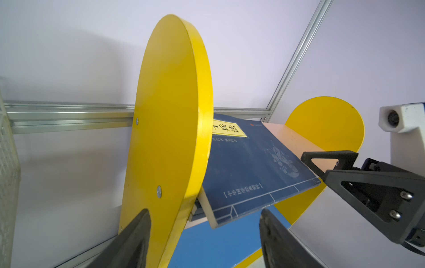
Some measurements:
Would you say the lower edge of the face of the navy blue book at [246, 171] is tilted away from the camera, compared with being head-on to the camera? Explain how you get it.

Normal (right, down, forward): x=0.41, y=-0.78, z=-0.47
Result: nope

